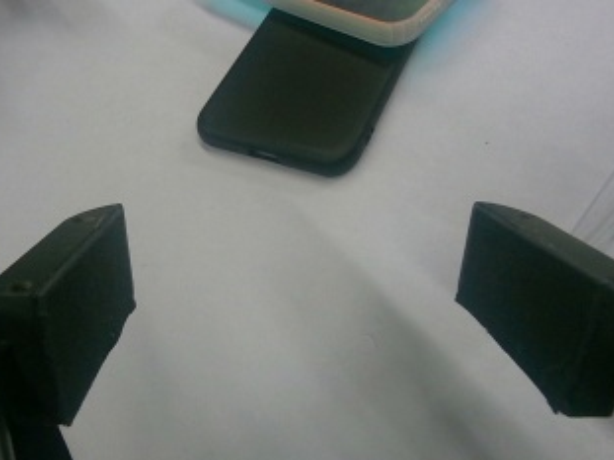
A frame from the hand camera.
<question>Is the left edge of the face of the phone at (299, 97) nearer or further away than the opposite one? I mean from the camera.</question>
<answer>Further away</answer>
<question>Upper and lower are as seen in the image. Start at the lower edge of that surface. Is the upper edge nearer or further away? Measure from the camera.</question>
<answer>Further away</answer>
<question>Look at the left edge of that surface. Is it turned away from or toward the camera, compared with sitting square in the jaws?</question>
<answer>Away</answer>
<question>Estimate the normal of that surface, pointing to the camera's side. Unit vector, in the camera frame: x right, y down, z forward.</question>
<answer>x=-0.18, y=-0.48, z=-0.86</answer>
